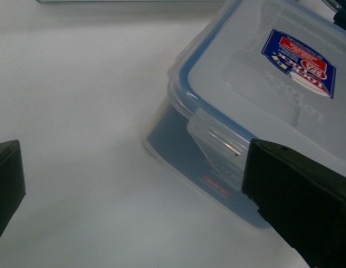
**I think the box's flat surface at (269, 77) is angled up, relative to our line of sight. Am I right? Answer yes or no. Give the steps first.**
Normal (right, down, forward): (0.46, -0.46, -0.76)
Result: yes

